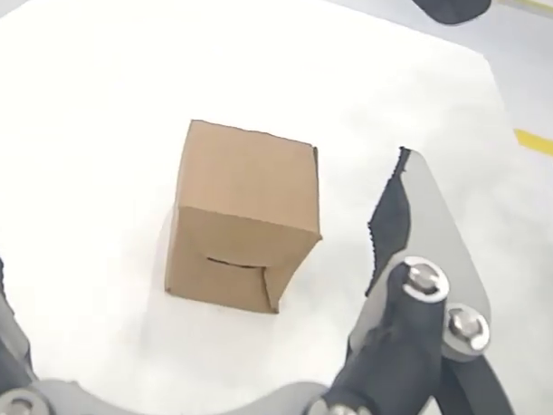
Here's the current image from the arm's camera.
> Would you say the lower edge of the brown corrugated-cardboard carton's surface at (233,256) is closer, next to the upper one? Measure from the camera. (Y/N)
N
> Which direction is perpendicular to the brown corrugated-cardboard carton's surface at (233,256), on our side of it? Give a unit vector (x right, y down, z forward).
[0.02, 0.73, -0.68]
